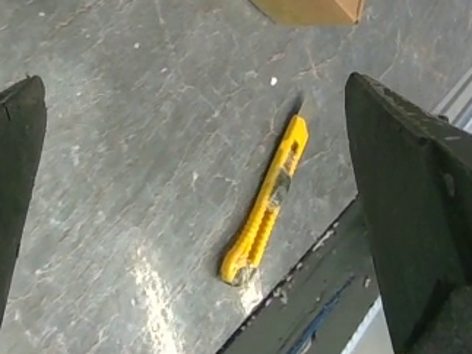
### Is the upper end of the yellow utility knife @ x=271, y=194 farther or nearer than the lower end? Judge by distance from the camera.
farther

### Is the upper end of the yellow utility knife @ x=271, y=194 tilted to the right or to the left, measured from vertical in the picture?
to the right

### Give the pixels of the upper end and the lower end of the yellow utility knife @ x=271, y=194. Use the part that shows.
x=307, y=108 and x=233, y=286

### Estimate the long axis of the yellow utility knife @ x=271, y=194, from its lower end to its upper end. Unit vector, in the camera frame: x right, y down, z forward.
x=0.42, y=-0.87, z=0.26

